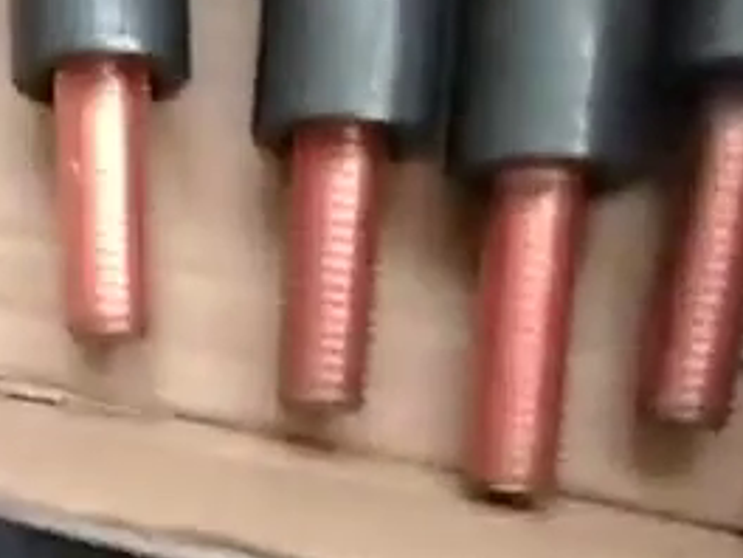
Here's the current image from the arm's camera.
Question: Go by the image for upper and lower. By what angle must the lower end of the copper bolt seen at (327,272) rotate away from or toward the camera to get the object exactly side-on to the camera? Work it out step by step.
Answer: Ends: lower (320,416); upper (335,121)
Axis, upper to lower (right, down, forward): (-0.04, 1.00, -0.08)
Result: turn it 5 degrees away from the camera

